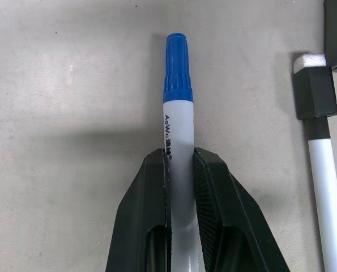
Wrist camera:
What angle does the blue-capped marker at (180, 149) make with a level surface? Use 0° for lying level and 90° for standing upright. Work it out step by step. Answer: Ends: upper (175, 33); lower (186, 271)
Axis, lower to upper (right, down, forward): x=-0.03, y=-0.99, z=0.17
Up: x=0.08, y=-0.13, z=-0.99
Result: 2°
